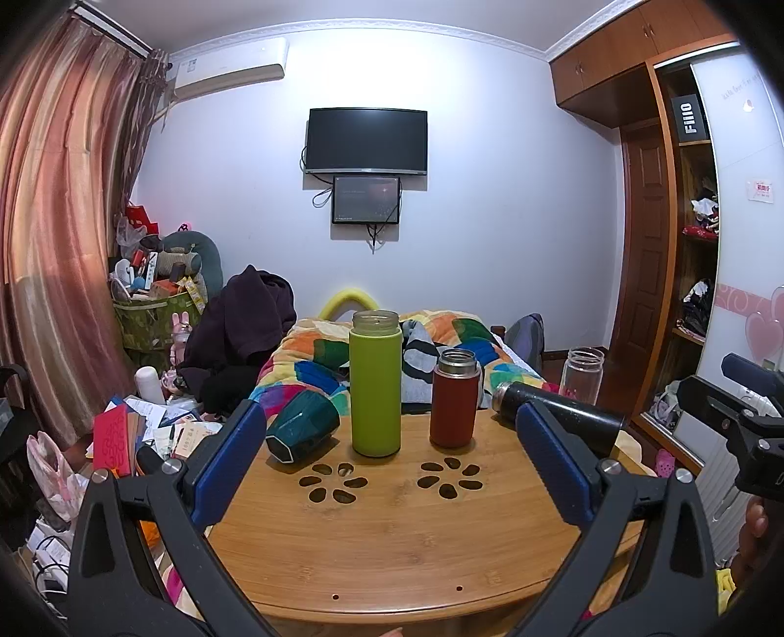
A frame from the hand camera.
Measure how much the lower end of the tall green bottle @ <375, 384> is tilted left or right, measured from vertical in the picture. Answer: 1° right
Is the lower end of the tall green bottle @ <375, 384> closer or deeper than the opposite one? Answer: deeper
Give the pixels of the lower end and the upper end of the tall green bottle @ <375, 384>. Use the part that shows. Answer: <377, 456> and <373, 310>
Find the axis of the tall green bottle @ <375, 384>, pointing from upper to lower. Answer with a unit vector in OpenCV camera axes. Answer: x=0.01, y=0.99, z=0.14
